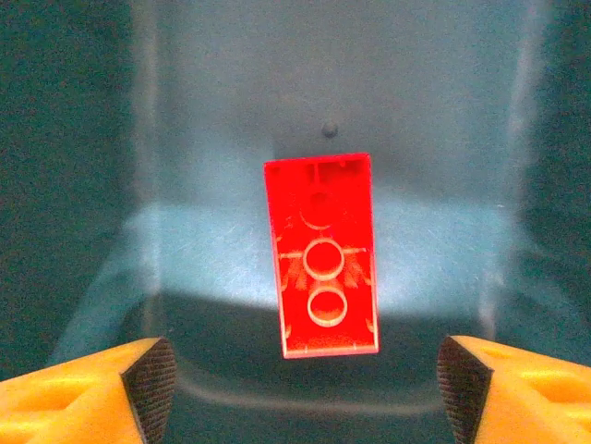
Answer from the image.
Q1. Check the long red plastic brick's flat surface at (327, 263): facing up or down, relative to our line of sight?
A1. Down

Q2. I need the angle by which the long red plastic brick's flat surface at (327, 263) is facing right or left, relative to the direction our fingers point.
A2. 0 deg

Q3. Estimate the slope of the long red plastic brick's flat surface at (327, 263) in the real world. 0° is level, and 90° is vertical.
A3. 1 deg

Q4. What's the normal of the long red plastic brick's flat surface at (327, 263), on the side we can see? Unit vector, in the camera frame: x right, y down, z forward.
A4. x=-0.02, y=0.17, z=-0.98

